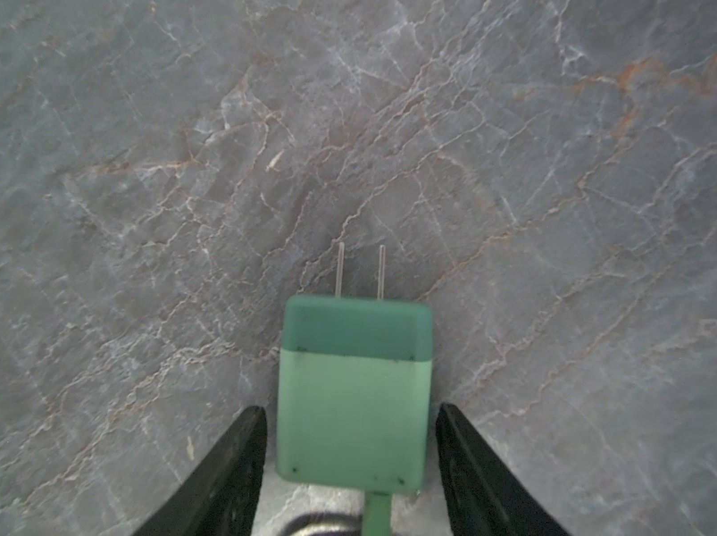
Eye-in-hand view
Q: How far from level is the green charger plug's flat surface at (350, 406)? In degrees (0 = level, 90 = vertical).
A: 1°.
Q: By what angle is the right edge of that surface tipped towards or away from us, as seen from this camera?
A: Towards by 3°.
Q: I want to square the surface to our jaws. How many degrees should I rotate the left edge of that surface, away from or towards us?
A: Turn it towards us by 3°.
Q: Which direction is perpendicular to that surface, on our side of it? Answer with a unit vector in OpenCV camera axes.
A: [-0.03, -0.03, -1.00]
